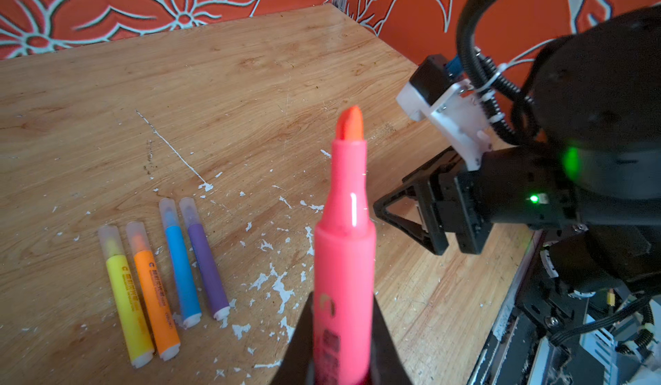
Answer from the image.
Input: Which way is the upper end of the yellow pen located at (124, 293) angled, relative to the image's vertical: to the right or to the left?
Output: left
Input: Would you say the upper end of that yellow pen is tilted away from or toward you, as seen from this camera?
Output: away
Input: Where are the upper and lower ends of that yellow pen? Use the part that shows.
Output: (105, 225) and (144, 364)
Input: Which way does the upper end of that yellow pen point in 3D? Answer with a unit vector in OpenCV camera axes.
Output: x=-0.61, y=-0.72, z=0.33
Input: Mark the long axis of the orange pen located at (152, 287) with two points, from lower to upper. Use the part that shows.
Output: (171, 357) and (134, 221)
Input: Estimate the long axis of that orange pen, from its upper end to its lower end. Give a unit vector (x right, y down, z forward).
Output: x=0.57, y=0.74, z=-0.35
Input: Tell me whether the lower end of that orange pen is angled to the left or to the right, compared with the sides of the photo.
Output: right
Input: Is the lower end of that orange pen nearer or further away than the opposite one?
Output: nearer
